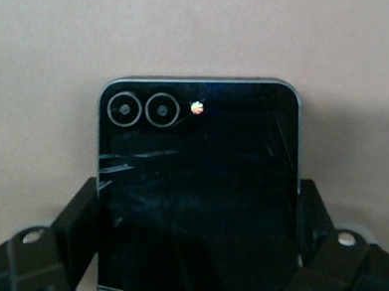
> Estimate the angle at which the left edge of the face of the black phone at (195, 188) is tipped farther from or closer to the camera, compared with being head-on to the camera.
4° farther from the camera
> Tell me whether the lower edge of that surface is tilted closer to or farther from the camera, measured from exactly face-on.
farther from the camera
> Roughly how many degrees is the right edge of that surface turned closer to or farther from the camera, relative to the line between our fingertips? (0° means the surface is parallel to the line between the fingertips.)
1° farther from the camera
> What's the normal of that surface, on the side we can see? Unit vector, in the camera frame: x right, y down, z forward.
(-0.07, 0.20, -0.98)
